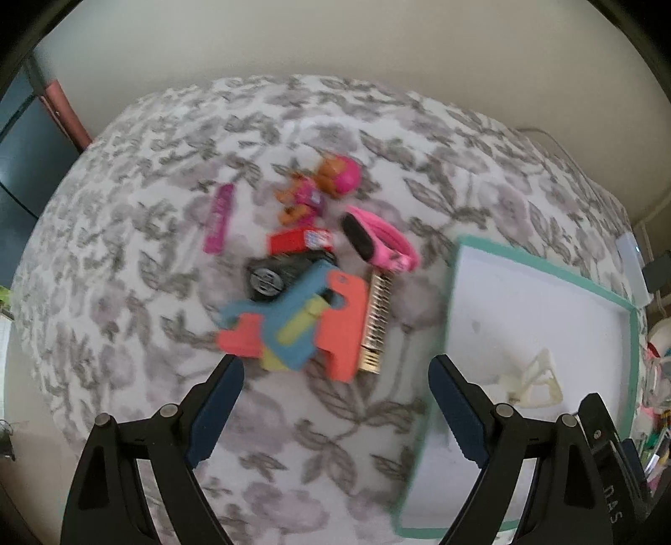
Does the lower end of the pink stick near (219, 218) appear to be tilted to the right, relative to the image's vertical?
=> No
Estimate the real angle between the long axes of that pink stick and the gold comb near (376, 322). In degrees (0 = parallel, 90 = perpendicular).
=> 14°
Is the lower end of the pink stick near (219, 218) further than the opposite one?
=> No
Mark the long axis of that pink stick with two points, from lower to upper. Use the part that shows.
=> (212, 254) and (227, 182)
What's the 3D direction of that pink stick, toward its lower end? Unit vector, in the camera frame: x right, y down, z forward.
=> [0.05, 0.92, -0.39]
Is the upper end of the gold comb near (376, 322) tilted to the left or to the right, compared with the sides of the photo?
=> To the right
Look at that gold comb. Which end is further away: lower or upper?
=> The upper end
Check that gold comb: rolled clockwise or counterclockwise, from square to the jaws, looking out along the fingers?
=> Clockwise
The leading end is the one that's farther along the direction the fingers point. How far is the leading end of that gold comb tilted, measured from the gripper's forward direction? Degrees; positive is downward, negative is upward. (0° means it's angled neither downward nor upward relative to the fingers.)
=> -54
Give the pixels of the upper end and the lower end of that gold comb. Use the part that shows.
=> (383, 272) and (368, 372)
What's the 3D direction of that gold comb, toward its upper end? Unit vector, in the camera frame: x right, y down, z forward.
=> [0.19, -0.90, 0.40]
